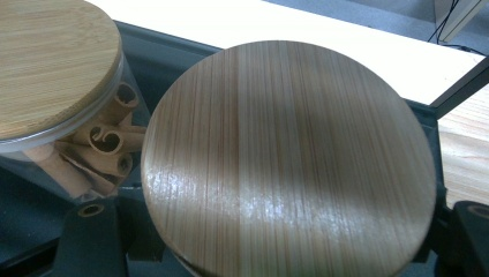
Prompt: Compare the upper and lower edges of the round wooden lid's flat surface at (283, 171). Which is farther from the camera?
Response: The upper edge.

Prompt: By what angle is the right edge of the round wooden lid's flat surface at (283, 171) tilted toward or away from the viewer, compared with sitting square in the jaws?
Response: 1° toward the viewer.

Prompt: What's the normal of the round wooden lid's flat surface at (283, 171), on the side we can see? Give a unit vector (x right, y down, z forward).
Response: (-0.01, -0.43, -0.90)

